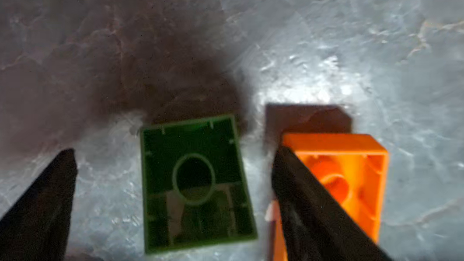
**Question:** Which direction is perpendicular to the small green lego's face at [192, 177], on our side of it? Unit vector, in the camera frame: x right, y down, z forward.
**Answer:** x=0.06, y=-0.03, z=-1.00

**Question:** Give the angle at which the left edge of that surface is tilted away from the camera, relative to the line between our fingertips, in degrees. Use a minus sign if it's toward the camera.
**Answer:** 7

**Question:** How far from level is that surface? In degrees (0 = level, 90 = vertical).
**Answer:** 35°

